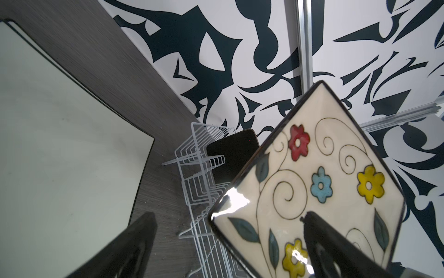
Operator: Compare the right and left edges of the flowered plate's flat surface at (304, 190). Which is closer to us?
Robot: Left
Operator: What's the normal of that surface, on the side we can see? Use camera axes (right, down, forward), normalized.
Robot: [0.33, -0.18, -0.93]
